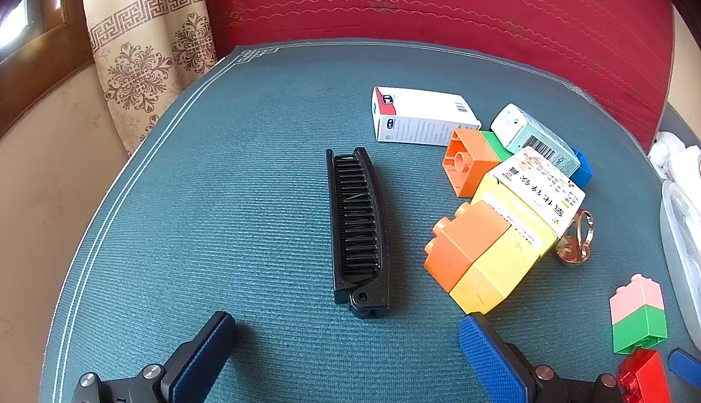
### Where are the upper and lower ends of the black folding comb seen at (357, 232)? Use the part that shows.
(347, 146) and (365, 317)

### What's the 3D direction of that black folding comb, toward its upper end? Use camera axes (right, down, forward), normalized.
x=-0.07, y=-0.75, z=0.66

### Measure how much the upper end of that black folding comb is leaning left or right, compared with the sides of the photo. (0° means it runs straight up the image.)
6 deg left.

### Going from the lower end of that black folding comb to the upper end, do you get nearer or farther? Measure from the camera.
Farther.

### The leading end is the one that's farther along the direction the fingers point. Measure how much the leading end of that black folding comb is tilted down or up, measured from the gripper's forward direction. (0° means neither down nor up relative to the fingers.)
41 deg up.

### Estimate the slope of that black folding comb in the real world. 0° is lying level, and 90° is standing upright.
2 deg.

